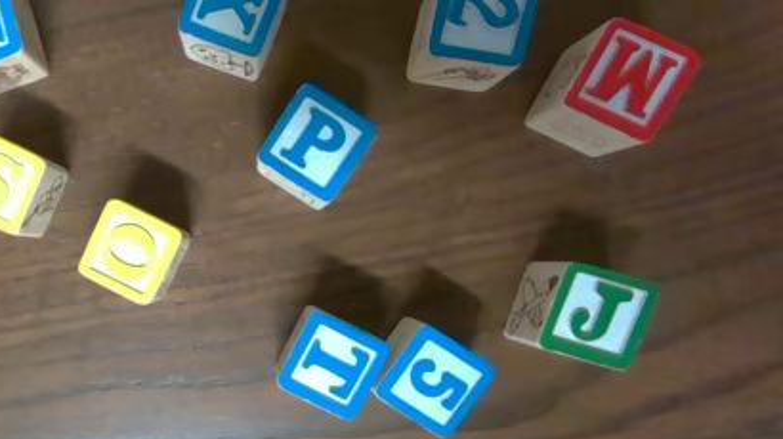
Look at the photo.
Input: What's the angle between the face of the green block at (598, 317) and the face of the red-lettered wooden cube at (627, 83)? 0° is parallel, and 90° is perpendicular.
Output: 4 degrees.
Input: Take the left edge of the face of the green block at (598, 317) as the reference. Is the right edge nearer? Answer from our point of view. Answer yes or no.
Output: No.
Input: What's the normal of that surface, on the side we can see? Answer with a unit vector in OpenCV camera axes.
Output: x=0.20, y=-0.05, z=-0.98
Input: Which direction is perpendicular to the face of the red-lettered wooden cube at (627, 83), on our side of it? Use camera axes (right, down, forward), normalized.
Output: x=0.26, y=-0.09, z=-0.96
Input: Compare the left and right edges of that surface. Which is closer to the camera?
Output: The left edge.
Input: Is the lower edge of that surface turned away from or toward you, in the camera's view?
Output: Toward.
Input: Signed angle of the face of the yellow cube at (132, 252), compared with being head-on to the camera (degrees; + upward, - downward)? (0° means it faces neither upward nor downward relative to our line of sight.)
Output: 0
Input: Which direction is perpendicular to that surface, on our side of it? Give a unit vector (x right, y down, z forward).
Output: x=0.20, y=-0.04, z=-0.98
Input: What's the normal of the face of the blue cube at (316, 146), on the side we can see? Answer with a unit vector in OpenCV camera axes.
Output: x=0.19, y=-0.06, z=-0.98
